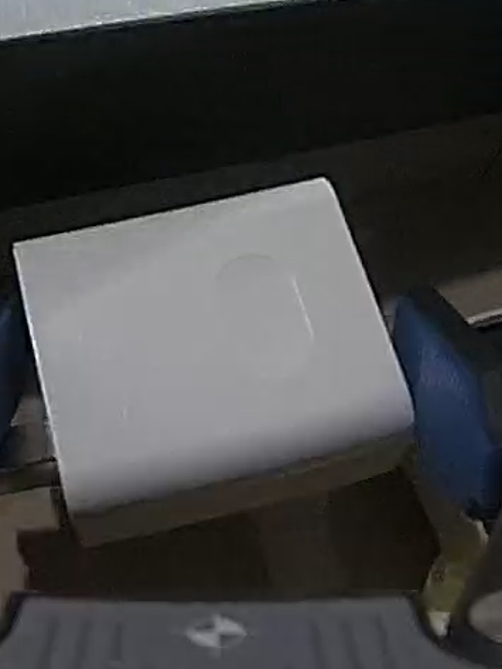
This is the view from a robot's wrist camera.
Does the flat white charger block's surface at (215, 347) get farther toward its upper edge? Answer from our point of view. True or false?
True
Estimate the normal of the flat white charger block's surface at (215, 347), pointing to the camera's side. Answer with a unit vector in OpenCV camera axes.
(0.03, -0.45, -0.89)
